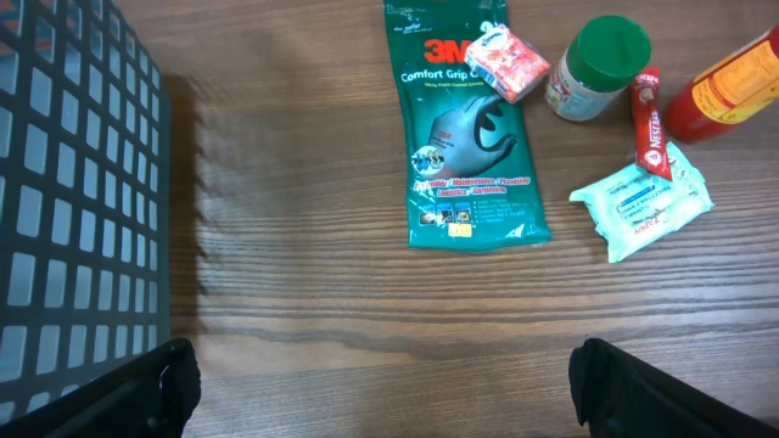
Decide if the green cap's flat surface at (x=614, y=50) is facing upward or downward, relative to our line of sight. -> Upward.
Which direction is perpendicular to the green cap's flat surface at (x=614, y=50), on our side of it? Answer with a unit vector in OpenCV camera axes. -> x=-0.02, y=-0.23, z=-0.97
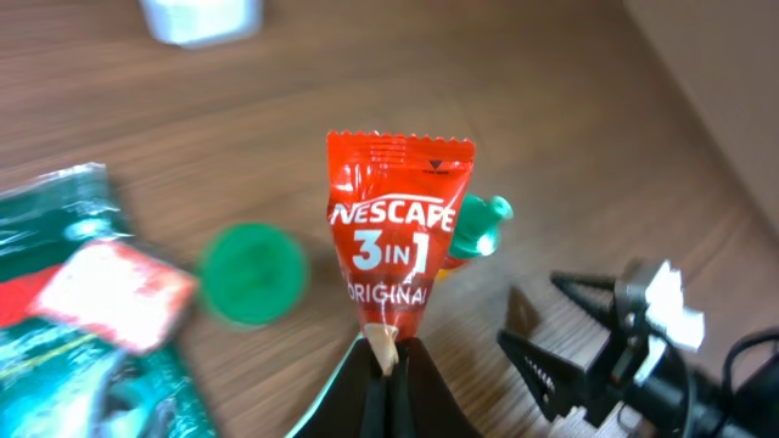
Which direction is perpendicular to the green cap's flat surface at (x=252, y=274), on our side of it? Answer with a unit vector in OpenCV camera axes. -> x=0.37, y=-0.29, z=-0.88
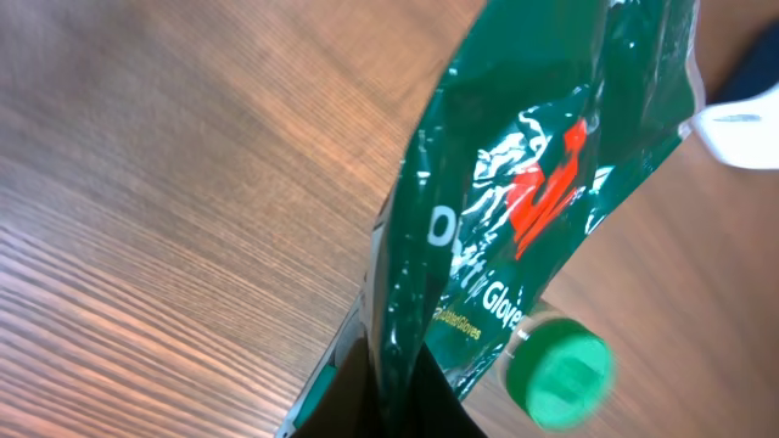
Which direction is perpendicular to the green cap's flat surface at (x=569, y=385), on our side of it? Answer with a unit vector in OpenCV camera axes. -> x=0.30, y=0.26, z=-0.92
